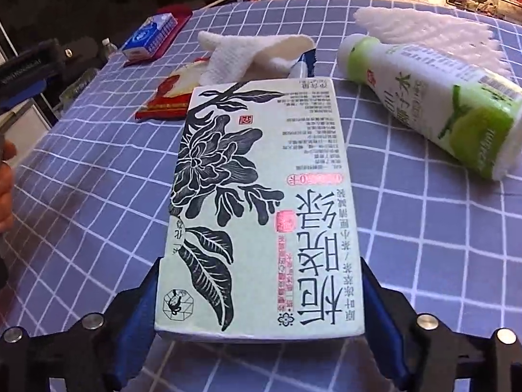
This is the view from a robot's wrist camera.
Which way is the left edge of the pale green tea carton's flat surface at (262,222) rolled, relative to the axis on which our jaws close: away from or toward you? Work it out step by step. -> Normal (right, down, forward): (-0.14, -0.46, -0.88)
Line between the fingertips: (1.00, 0.00, 0.01)
Result: Away from me.
